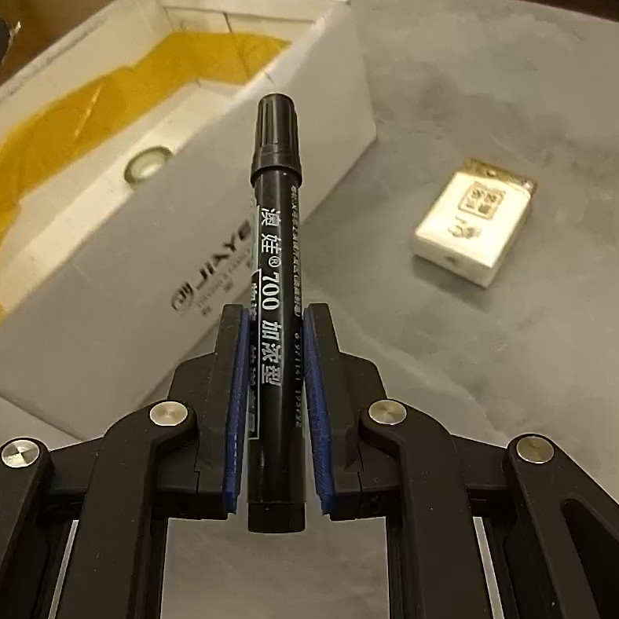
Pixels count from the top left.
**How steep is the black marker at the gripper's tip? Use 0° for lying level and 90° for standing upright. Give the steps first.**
Ends: lower (274, 533); upper (276, 94)
Axis, upper to lower (right, down, forward): (0.03, 0.93, -0.38)
Up: (-0.21, -0.49, -0.85)
Result: 8 degrees

